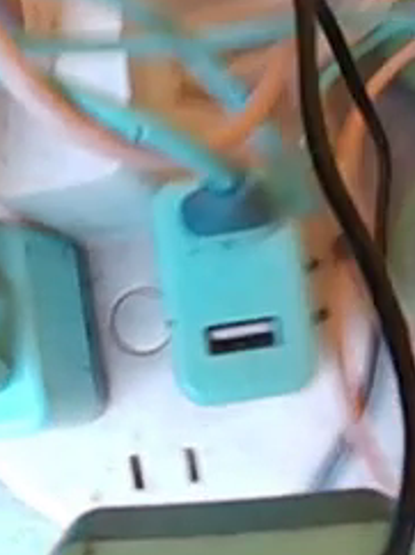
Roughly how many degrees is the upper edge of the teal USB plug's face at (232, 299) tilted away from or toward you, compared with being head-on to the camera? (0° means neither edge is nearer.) 7° toward
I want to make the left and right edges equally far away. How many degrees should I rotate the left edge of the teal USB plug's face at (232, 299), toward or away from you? turn it 3° toward me
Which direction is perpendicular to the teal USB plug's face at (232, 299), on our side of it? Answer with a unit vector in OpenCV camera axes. (-0.08, 0.10, -0.99)
